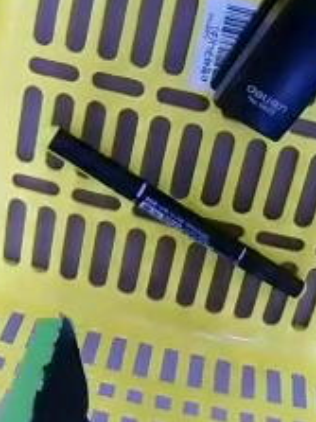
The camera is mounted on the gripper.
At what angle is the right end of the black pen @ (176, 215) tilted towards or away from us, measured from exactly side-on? 11 degrees away from us.
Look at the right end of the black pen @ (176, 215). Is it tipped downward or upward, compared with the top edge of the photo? Downward.
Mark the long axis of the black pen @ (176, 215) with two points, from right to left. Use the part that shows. (301, 291) and (52, 136)
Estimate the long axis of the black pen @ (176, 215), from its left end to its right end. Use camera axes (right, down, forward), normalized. x=0.84, y=0.52, z=0.16
